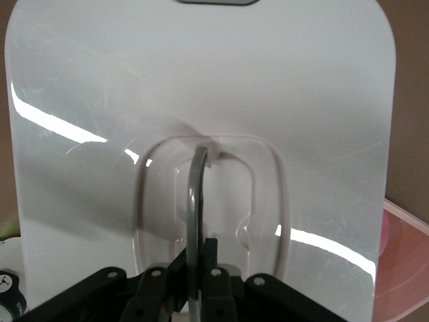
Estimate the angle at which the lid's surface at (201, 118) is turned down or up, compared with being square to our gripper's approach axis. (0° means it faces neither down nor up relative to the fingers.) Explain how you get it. Normal (right, down, forward): (0.06, 0.19, -0.98)
Fingers: (0.01, -0.08, 1.00)
Result: Down by 6 degrees
